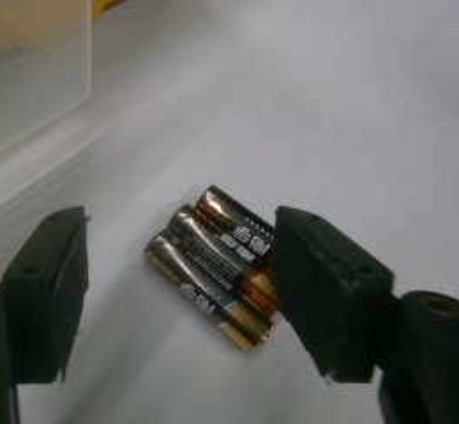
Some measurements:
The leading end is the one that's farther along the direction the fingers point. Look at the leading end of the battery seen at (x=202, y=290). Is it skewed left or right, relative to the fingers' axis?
left

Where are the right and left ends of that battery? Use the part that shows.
(x=260, y=344) and (x=150, y=241)

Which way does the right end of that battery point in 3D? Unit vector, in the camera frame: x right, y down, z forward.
(0.76, 0.63, -0.19)

